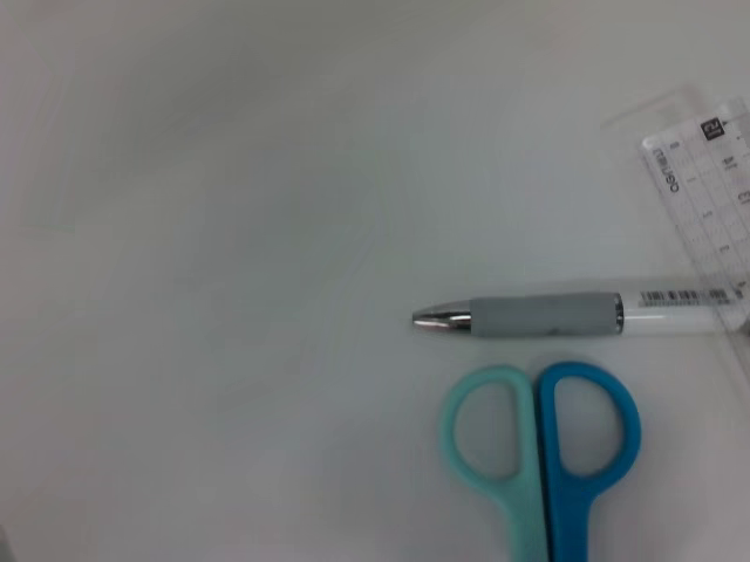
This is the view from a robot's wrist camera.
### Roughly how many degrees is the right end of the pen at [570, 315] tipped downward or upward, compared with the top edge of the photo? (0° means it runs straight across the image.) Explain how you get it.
Ends: right [748, 312]; left [412, 318]
Result: Up by 1°.

